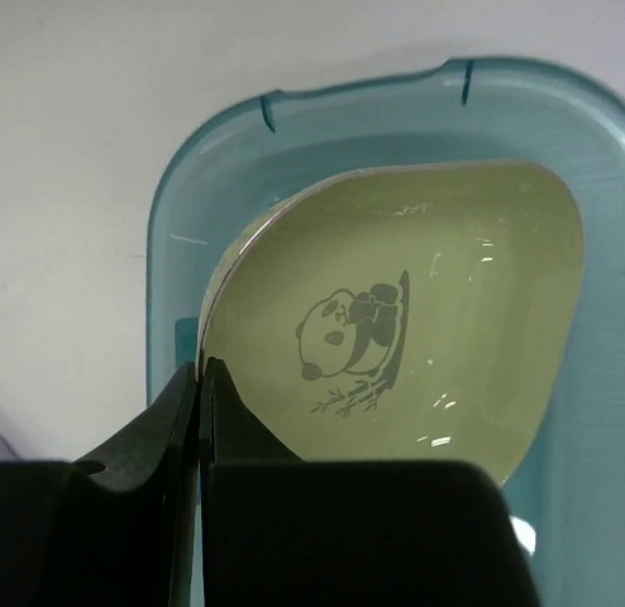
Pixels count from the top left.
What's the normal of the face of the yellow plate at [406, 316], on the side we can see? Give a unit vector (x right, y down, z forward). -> x=0.22, y=0.23, z=-0.95
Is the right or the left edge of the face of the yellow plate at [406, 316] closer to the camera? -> The left edge.
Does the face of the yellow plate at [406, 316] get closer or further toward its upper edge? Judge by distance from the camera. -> Closer.
